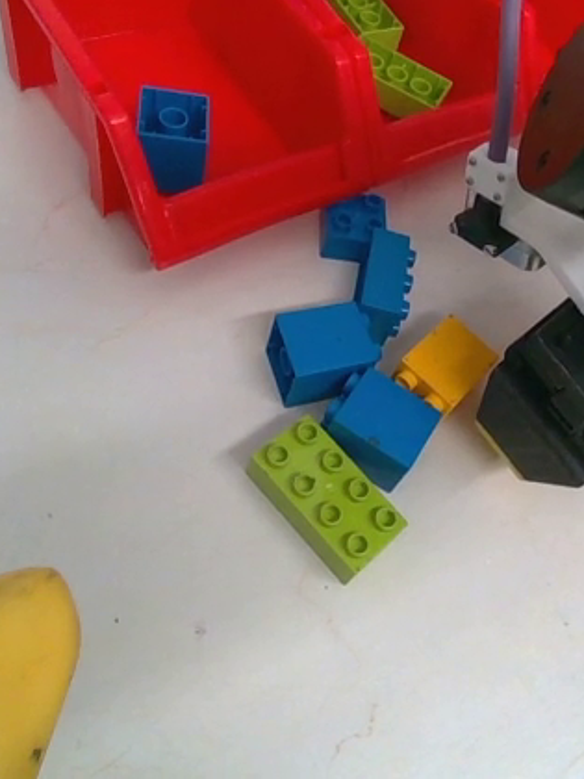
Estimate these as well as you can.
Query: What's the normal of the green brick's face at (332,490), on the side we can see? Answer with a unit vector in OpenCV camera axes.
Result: [0.08, -0.39, -0.92]
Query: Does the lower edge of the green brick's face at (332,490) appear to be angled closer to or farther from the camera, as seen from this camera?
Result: closer
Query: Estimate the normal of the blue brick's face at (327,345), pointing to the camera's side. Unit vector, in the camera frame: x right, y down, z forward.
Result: [0.16, -0.44, -0.88]
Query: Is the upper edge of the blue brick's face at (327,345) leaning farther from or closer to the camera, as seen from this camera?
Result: farther
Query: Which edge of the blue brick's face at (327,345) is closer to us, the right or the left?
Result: left
